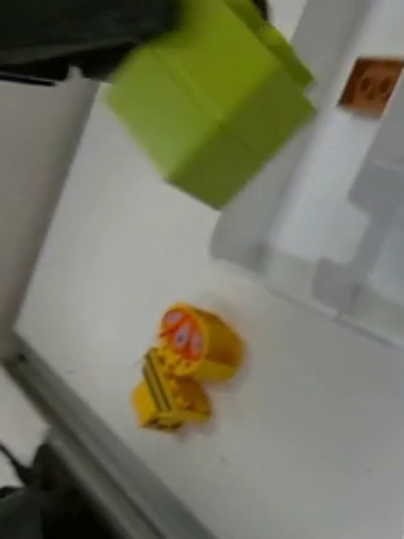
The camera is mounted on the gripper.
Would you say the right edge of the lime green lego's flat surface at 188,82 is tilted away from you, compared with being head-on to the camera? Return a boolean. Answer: false
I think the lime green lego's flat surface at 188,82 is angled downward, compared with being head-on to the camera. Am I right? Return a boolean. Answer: false
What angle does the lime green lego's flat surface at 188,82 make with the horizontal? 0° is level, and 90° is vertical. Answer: 30°
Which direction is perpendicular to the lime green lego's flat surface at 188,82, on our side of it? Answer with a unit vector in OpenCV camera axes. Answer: x=-0.43, y=-0.12, z=-0.89
